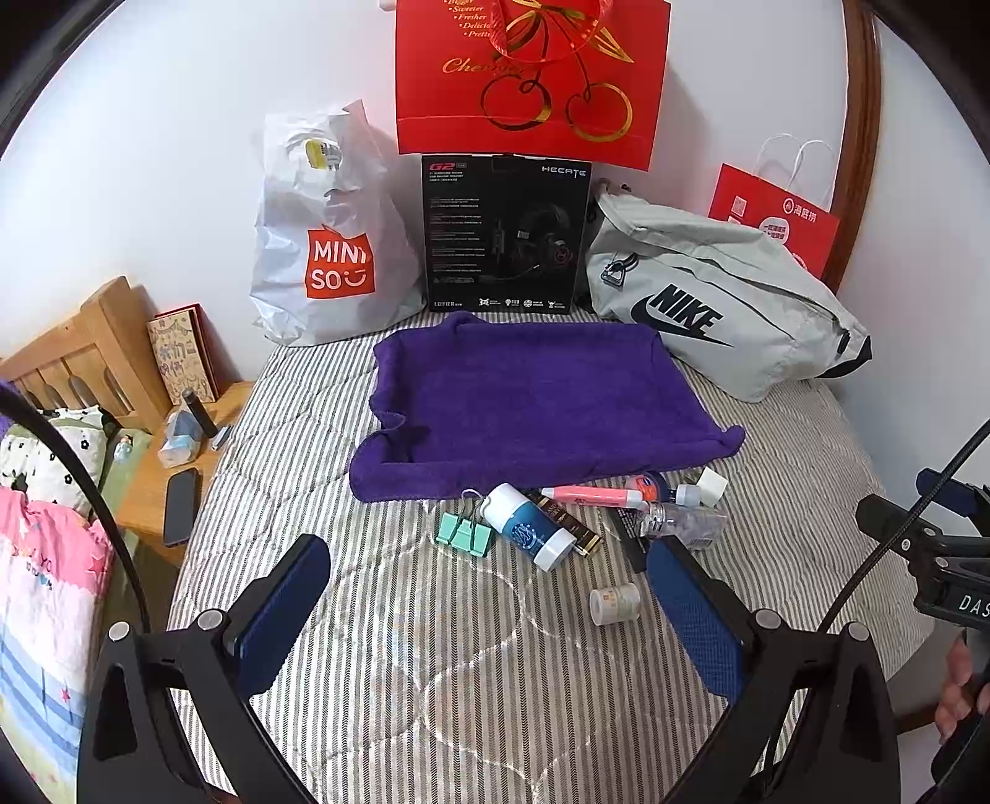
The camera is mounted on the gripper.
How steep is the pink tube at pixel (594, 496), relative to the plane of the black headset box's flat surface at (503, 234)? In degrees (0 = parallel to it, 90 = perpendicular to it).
17°

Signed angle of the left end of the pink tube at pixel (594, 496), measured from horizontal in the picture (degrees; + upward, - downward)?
4

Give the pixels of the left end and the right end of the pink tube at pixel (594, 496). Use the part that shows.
(540, 492) and (648, 500)

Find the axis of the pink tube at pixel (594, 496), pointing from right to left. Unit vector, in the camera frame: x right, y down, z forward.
(-0.94, -0.02, 0.35)

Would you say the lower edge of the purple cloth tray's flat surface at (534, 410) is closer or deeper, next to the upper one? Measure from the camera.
Closer

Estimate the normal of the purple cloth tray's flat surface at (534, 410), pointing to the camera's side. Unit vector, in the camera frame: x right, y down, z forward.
(0.03, -0.70, -0.71)

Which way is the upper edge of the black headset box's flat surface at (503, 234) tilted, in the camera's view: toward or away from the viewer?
Toward

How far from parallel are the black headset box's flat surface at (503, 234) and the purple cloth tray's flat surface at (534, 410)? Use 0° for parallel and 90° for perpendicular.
89°

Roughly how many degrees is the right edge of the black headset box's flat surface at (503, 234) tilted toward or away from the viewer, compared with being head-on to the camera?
4° away

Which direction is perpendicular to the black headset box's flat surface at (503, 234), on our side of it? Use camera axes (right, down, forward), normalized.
(0.04, 0.71, -0.71)

